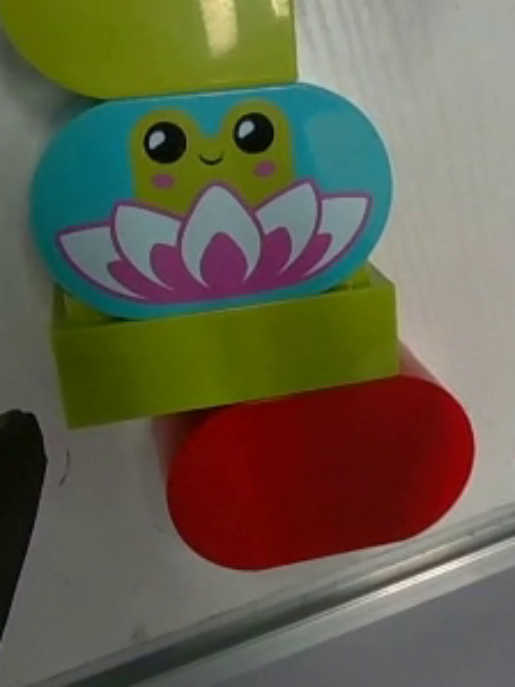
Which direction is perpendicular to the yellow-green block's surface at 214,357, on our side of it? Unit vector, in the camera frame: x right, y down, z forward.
[0.18, 0.37, -0.91]
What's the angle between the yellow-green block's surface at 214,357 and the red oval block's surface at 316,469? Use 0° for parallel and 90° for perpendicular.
1°
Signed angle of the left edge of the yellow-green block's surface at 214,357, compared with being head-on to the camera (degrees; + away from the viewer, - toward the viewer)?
-8
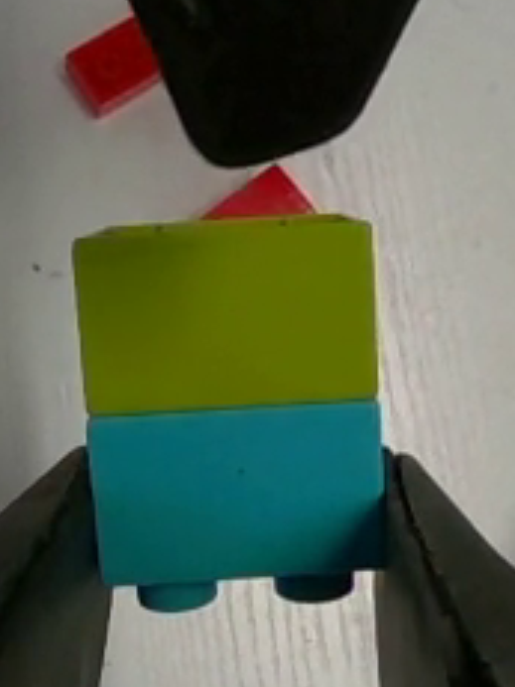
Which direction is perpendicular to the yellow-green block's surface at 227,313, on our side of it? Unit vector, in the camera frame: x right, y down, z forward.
[-0.02, 0.12, -0.99]
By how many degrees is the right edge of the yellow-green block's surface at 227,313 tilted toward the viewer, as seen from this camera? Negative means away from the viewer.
3
